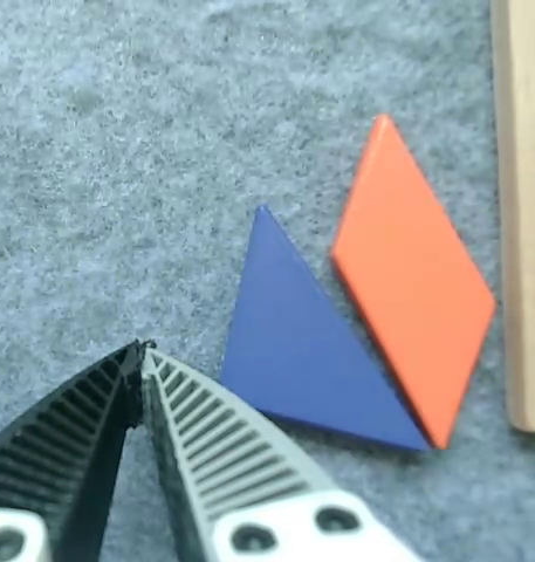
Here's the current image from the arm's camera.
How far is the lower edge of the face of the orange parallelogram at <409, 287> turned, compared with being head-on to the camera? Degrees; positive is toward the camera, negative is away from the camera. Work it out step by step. Normal (right, down, forward): (0.05, -0.06, -1.00)
Result: 3
